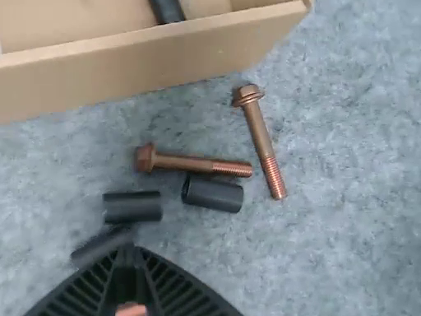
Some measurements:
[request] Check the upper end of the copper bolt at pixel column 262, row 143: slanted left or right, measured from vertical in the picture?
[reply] Left.
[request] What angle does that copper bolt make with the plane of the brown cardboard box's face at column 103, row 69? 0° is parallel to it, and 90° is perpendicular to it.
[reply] 83°.
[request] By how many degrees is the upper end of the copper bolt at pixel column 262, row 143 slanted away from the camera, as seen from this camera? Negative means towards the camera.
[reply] 1
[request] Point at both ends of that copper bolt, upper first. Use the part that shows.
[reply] column 243, row 86 and column 281, row 199
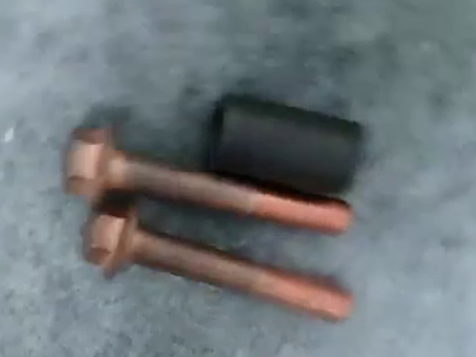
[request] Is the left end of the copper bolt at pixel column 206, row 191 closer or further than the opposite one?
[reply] Closer.
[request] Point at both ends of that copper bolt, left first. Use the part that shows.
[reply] column 67, row 159 and column 350, row 224
